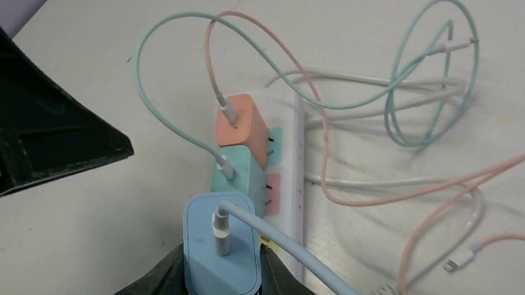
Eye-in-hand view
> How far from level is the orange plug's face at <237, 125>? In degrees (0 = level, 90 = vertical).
4 deg
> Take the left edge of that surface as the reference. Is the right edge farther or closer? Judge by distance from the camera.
closer
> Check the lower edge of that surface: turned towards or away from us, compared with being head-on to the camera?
towards us
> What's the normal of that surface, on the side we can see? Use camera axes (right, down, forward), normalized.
(-0.29, -0.50, -0.81)
